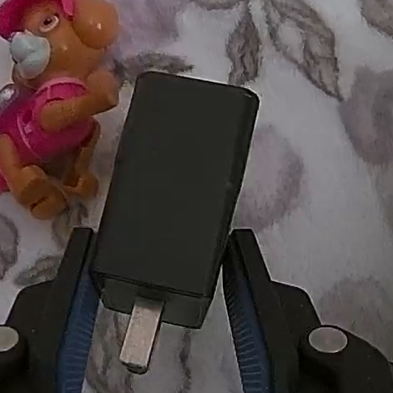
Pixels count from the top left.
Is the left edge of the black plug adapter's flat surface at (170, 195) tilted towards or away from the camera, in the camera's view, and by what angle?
6 deg away from the camera

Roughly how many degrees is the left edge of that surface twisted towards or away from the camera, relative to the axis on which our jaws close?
7 deg away from the camera

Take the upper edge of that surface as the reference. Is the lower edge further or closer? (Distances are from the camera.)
closer

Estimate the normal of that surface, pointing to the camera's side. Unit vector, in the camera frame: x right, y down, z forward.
x=-0.05, y=-0.34, z=-0.94

